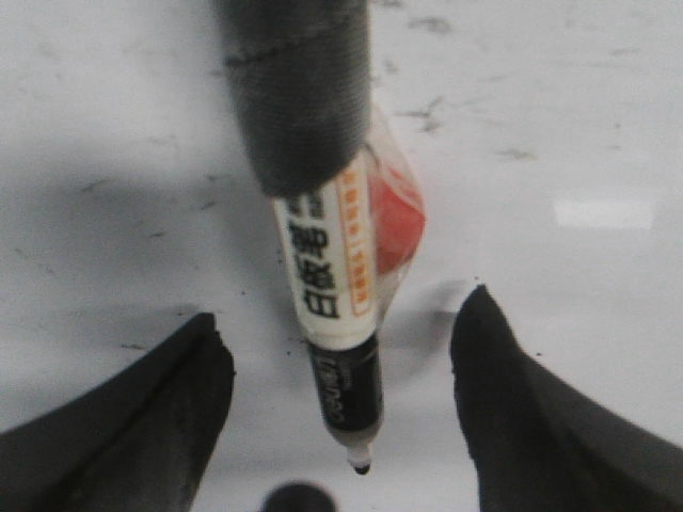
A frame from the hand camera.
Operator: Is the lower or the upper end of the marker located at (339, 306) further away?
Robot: lower
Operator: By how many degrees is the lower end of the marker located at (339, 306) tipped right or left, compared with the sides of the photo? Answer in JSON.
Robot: {"direction": "right", "degrees": 7}
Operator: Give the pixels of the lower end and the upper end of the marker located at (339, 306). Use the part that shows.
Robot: (361, 474) and (319, 153)
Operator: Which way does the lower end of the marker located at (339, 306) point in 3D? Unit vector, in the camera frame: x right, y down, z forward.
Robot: [0.09, 0.75, 0.66]
